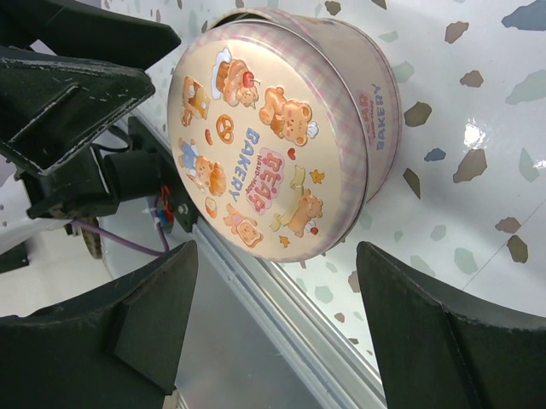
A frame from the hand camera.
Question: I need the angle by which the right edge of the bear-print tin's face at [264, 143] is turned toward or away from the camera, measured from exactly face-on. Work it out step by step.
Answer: Normal (right, down, forward): x=-0.61, y=0.39, z=-0.69
Result: 40° toward the camera.

